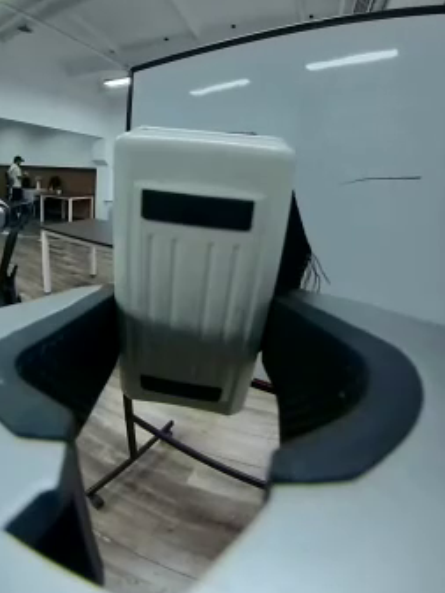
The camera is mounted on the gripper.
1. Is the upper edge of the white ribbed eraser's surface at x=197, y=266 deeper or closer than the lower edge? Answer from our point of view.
closer
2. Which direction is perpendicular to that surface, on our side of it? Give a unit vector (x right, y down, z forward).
[0.02, 0.57, -0.82]
